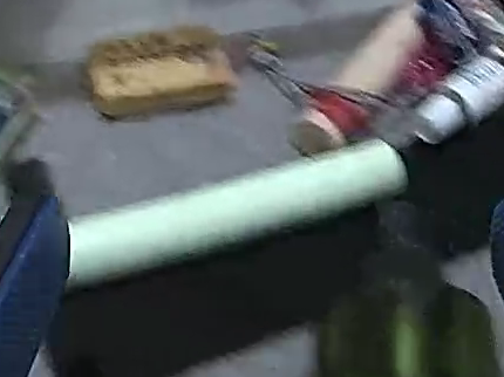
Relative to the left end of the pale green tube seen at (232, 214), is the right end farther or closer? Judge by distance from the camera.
farther
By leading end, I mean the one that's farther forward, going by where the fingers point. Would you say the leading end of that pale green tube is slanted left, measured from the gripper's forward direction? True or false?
false
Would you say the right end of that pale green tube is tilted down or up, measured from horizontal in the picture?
up
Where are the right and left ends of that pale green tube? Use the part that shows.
(403, 161) and (59, 260)
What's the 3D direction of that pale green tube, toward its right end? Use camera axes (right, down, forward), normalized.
x=0.91, y=-0.26, z=0.33
